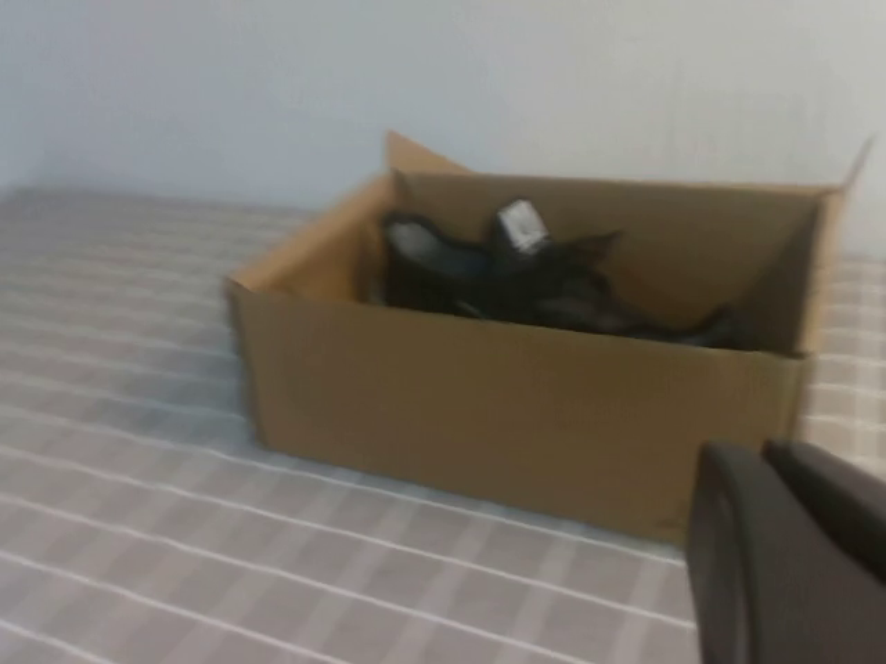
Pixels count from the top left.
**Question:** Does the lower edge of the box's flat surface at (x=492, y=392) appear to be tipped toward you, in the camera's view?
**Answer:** no

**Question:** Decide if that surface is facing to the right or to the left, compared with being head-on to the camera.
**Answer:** to the left

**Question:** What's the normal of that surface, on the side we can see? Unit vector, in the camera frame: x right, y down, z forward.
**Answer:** (-0.40, 0.48, -0.78)

